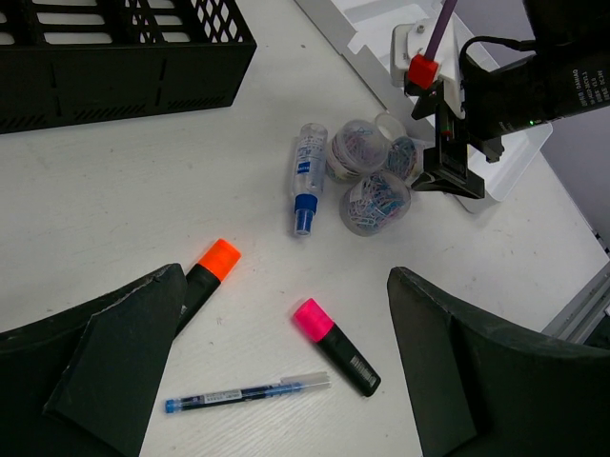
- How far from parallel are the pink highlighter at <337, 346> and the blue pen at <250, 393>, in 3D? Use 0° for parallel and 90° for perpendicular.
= 51°
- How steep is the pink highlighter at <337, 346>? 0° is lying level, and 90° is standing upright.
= 2°
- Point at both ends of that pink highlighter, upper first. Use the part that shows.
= <300, 306> and <376, 390>
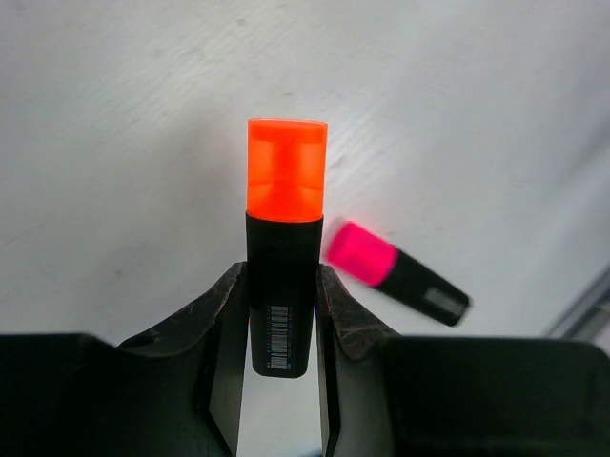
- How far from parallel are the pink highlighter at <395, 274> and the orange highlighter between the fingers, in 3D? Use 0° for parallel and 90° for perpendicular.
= 59°
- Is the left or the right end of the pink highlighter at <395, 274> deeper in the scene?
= right
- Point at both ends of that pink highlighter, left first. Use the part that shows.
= <333, 238> and <463, 315>
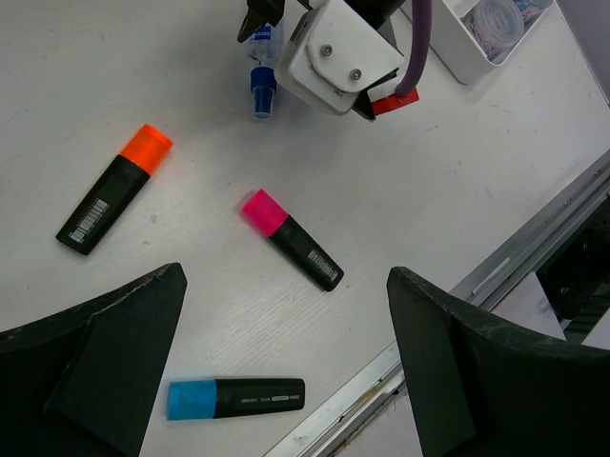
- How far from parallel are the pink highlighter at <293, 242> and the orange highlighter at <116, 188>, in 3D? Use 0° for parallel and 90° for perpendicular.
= 80°
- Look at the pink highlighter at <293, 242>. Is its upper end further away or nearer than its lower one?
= nearer
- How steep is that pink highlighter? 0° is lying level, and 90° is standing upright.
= 3°
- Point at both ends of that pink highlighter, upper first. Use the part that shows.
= <251, 198> and <337, 285>
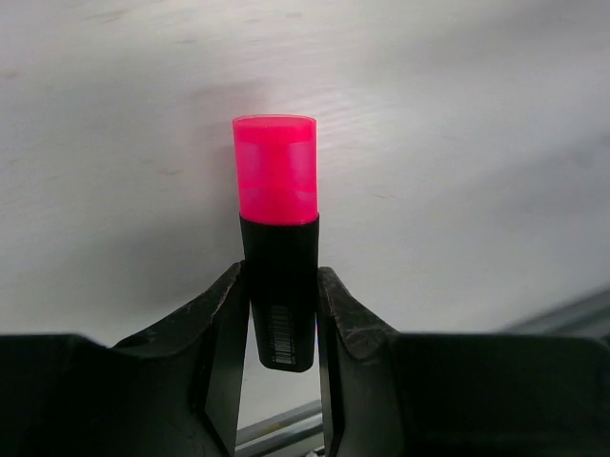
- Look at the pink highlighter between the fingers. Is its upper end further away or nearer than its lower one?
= nearer
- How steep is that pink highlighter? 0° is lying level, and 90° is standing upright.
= 3°
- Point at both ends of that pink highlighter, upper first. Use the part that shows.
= <273, 114> and <290, 372>
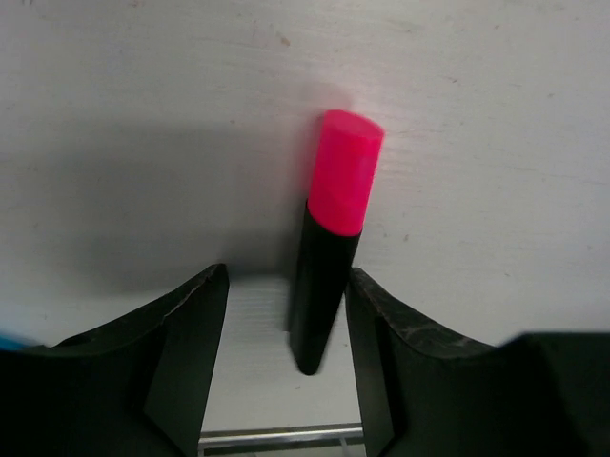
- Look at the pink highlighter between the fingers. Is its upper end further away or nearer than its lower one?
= nearer
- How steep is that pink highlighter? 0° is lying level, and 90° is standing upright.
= 3°
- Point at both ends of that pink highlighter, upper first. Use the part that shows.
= <355, 112> and <301, 373>
